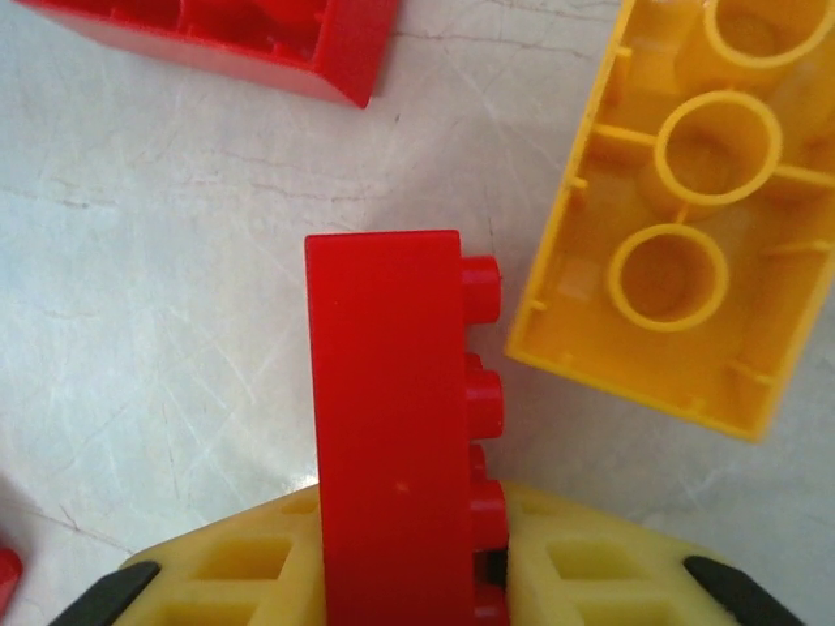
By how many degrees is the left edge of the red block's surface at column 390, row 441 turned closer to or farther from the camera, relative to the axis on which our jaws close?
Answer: Closer to the camera by 1°.
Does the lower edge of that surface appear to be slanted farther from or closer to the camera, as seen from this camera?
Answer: Farther from the camera.
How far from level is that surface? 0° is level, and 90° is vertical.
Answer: 18°.
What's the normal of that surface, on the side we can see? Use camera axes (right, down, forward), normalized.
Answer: (0.01, 0.08, -1.00)
